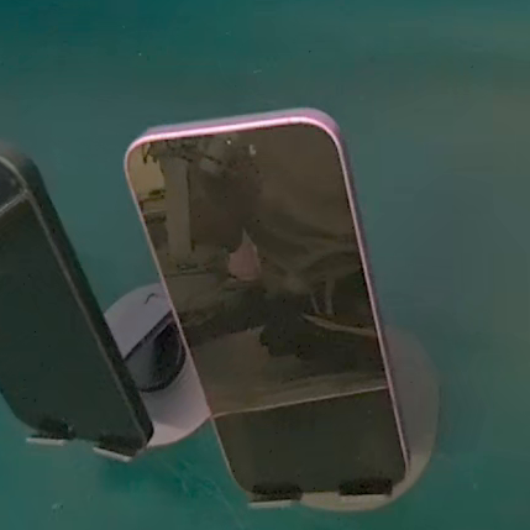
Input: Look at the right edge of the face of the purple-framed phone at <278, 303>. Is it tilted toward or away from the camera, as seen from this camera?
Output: toward the camera
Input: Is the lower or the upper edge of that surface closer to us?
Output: the upper edge
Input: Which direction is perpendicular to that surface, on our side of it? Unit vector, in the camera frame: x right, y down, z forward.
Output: x=-0.24, y=0.53, z=-0.81
